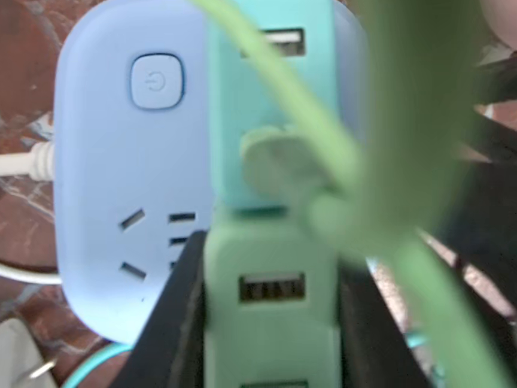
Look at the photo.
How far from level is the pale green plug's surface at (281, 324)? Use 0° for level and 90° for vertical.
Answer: 3 degrees.
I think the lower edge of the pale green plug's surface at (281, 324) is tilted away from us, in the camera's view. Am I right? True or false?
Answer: True.
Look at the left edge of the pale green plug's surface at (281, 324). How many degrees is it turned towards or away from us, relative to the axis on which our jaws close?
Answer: 1 degree towards.
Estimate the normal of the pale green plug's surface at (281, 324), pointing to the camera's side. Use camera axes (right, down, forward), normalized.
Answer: [-0.02, 0.28, -0.96]
